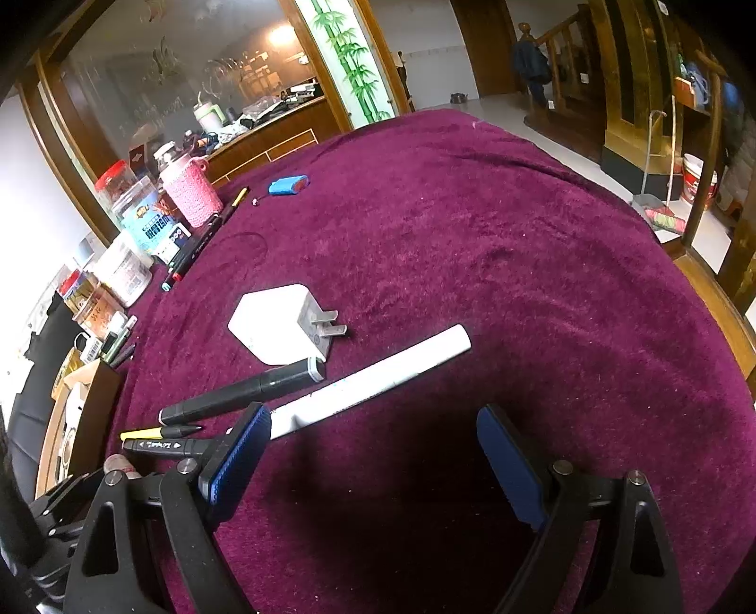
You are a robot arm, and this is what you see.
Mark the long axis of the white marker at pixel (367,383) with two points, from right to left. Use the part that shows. (467,334) and (266,428)
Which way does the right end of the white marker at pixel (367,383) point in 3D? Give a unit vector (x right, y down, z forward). [0.90, -0.44, 0.02]
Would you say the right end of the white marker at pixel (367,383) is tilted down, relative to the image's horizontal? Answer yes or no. no
